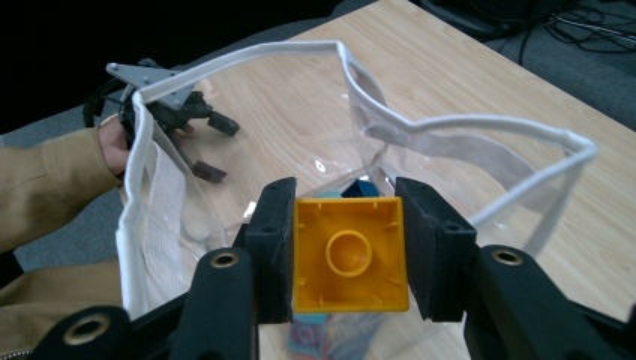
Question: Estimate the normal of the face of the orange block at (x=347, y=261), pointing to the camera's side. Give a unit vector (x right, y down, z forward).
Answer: x=-0.03, y=-0.13, z=-0.99

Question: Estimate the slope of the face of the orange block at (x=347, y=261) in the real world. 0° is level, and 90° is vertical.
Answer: 27 degrees

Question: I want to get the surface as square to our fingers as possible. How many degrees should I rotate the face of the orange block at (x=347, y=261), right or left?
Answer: turn it 2 degrees right

